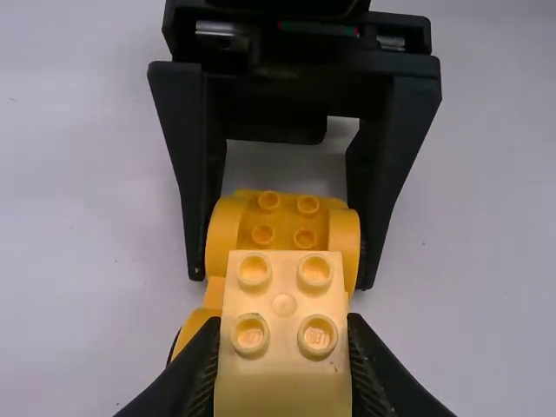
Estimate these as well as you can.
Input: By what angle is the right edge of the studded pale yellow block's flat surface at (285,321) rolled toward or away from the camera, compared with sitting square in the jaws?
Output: 0°
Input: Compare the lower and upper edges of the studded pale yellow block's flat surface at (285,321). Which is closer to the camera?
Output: Lower
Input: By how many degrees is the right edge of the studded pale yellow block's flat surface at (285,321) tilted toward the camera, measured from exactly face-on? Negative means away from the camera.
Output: 0
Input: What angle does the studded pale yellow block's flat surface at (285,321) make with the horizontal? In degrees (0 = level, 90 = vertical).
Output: 4°
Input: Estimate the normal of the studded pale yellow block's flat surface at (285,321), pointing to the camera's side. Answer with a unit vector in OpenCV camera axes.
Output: (-0.02, -0.62, -0.78)
